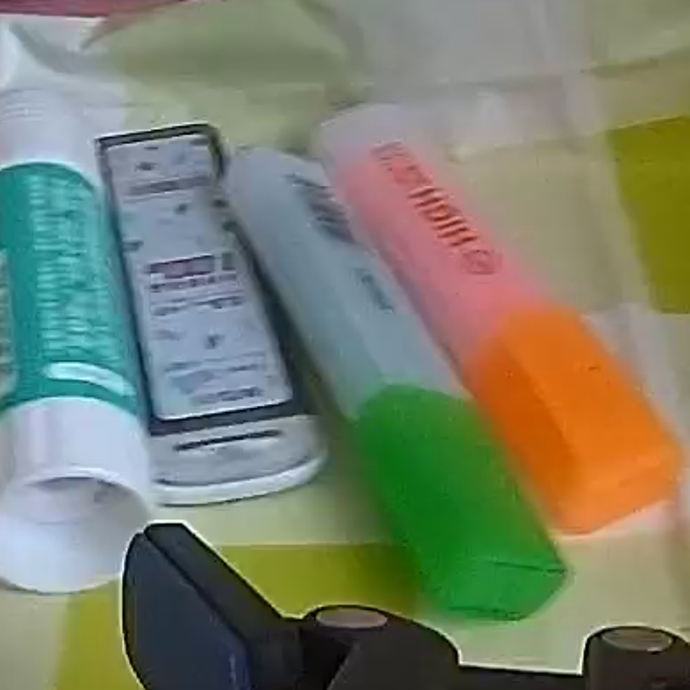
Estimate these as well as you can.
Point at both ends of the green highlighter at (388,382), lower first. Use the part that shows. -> (511,624) and (254,143)
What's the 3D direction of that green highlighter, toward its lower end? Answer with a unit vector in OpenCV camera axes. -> (0.36, 0.66, -0.66)
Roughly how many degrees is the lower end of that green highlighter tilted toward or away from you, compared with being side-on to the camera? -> Toward me by 41 degrees.
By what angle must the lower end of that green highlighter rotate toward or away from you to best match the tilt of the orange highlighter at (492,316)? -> 0 degrees.
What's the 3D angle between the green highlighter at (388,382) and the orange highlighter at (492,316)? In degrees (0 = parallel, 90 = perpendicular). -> 3 degrees.
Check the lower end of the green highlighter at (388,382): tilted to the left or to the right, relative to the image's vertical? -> To the right.
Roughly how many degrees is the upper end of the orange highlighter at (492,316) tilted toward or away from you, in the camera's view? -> Away from me by 40 degrees.
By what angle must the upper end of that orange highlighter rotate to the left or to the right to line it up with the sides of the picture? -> Turn it to the right by 37 degrees.
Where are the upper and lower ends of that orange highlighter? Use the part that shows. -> (334,116) and (640,523)
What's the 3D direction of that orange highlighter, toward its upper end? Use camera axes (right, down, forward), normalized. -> (-0.41, -0.63, 0.66)
